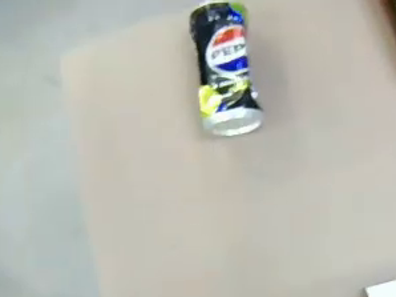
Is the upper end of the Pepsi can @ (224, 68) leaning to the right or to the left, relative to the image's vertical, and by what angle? Left by 10 degrees
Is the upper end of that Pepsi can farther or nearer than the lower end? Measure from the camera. Farther
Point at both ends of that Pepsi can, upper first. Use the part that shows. (211, 2) and (235, 135)
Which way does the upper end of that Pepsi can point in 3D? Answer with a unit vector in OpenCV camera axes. [-0.14, -0.94, 0.30]
